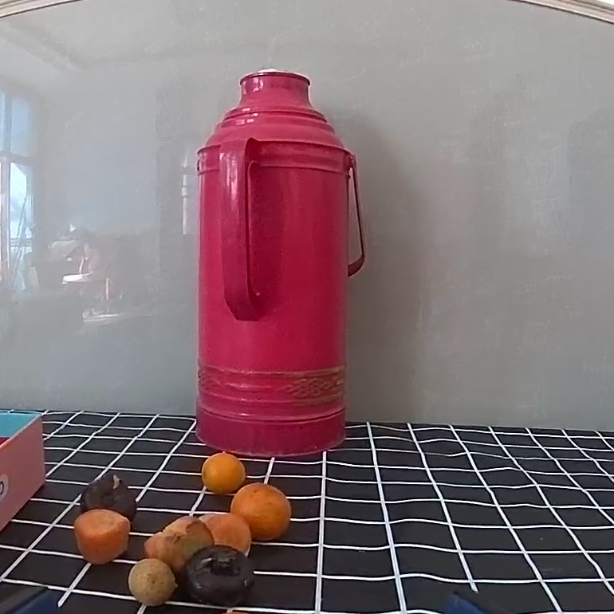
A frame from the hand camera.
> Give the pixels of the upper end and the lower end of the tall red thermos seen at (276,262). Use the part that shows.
(284,70) and (267,456)
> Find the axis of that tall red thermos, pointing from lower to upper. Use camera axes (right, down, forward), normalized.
(0.06, -0.99, -0.10)
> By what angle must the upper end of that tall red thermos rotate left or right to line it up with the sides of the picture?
turn it 3 degrees left
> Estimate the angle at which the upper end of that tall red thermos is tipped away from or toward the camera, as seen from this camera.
2 degrees toward the camera
